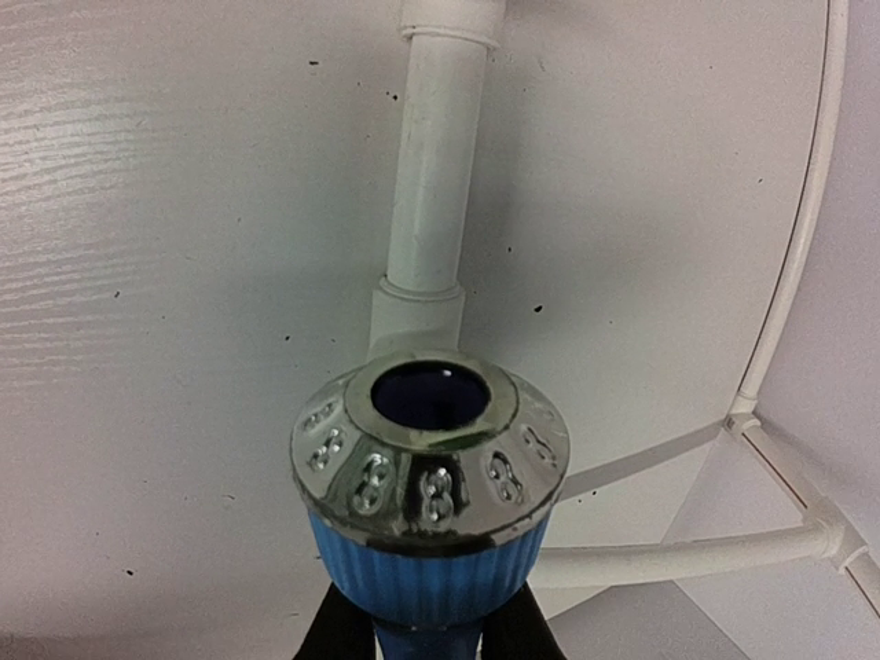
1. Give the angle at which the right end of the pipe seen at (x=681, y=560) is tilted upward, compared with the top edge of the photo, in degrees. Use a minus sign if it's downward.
6
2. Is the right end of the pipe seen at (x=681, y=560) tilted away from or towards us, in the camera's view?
Away
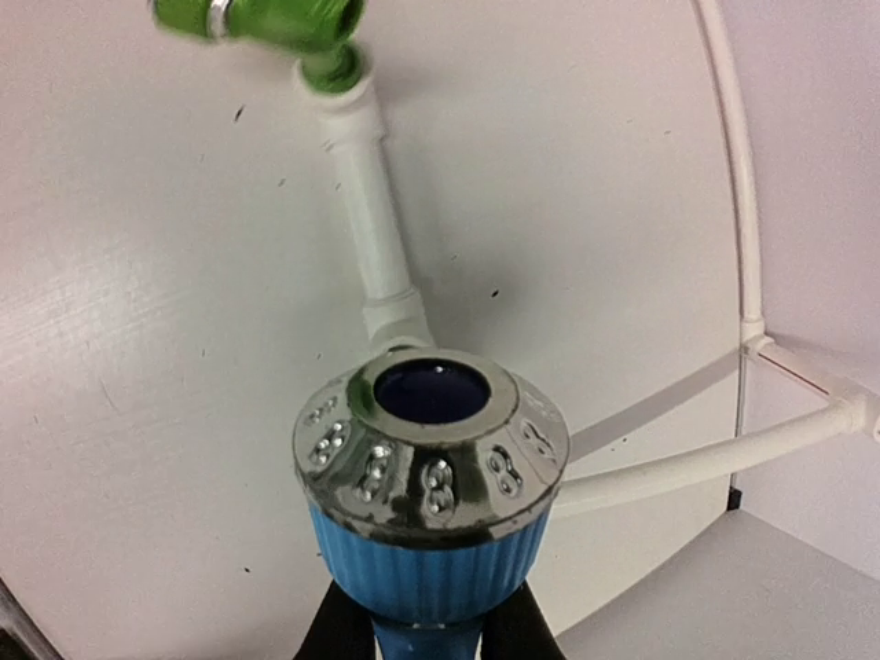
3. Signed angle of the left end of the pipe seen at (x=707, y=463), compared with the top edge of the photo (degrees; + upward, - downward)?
-17
